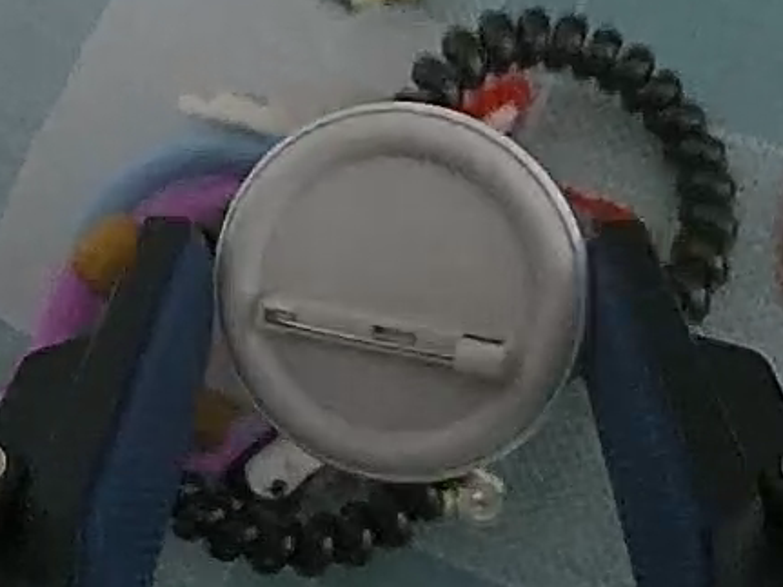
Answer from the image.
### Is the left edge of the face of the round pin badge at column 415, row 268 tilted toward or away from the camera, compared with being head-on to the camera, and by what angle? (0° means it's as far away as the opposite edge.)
13° away

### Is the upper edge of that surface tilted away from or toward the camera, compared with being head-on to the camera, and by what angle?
3° toward

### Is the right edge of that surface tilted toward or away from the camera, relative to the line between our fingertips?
Toward

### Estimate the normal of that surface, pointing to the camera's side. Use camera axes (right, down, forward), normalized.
(-0.25, 0.08, -0.97)

